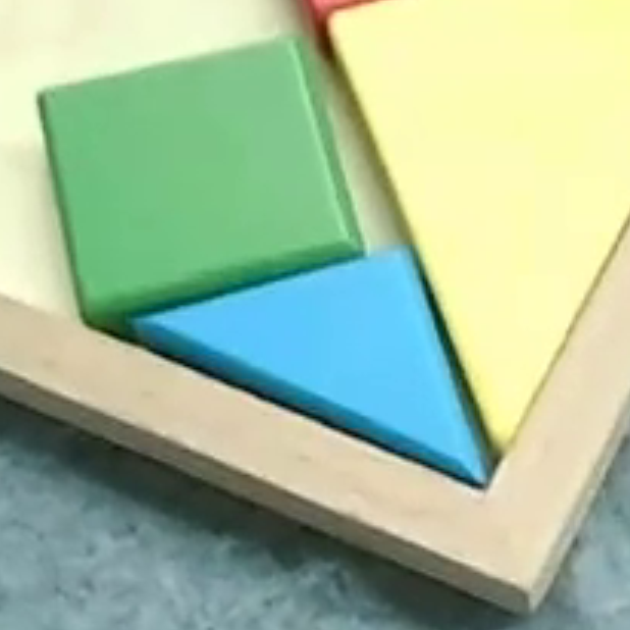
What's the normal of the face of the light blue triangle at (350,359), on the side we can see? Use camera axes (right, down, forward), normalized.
x=-0.16, y=-0.52, z=-0.84

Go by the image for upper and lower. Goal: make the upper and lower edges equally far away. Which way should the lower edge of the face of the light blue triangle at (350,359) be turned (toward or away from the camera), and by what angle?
Turn it away from the camera by 30 degrees

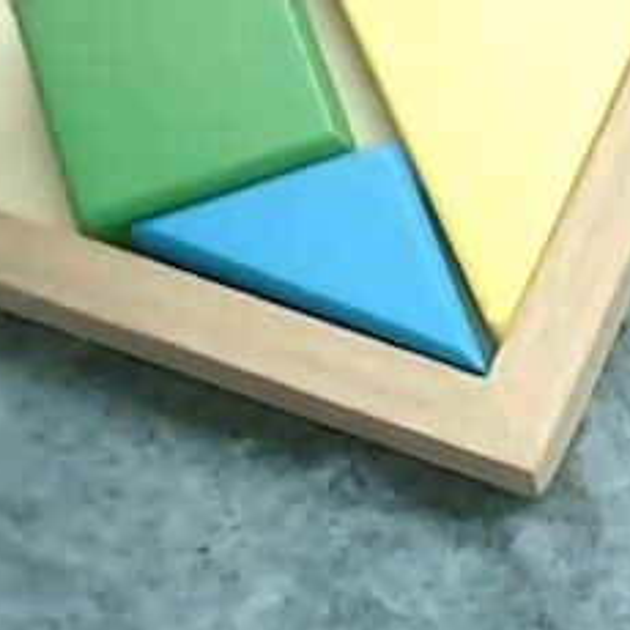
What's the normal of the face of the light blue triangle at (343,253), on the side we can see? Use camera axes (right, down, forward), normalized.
x=-0.27, y=-0.47, z=-0.84

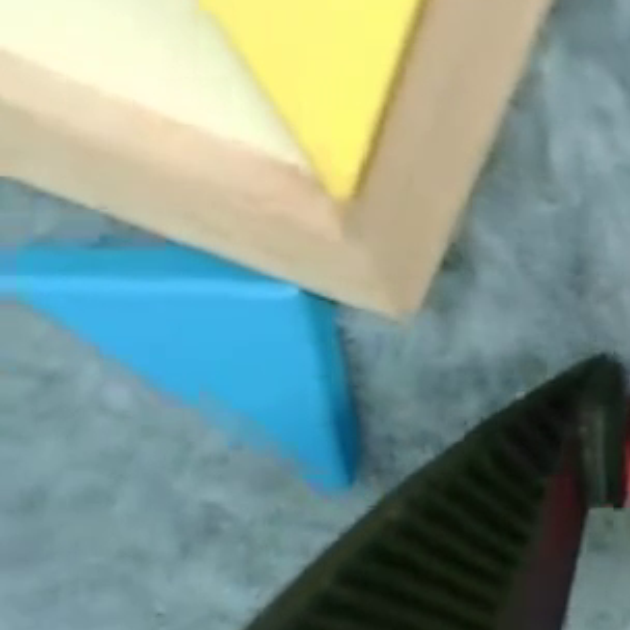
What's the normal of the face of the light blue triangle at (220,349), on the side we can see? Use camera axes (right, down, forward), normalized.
x=-0.30, y=0.63, z=-0.72

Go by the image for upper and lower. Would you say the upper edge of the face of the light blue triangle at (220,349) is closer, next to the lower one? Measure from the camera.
Yes

